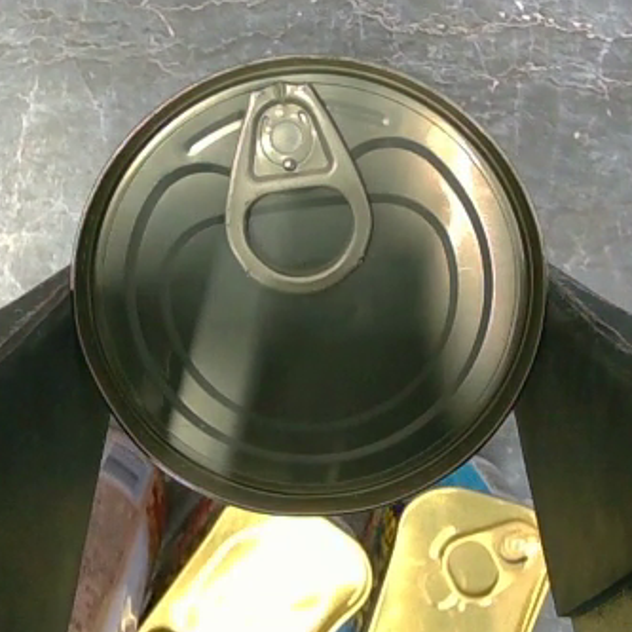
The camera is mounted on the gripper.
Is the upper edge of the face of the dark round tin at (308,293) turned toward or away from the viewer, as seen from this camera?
Toward the viewer

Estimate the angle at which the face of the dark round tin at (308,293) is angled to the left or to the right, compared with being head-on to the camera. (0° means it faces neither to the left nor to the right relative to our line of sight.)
To the left by 2 deg

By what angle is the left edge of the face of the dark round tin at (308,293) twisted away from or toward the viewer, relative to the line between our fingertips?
Away from the viewer by 1 deg

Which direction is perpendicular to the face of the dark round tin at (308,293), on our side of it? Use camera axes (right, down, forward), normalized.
x=-0.02, y=0.26, z=-0.97

